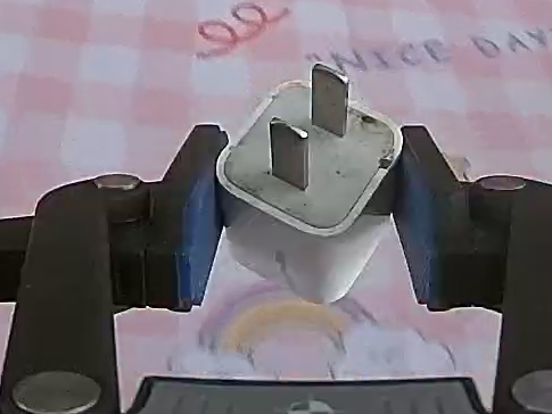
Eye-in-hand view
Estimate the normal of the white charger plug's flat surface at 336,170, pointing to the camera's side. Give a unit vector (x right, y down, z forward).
(-0.02, -0.49, -0.87)
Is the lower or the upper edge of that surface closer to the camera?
lower
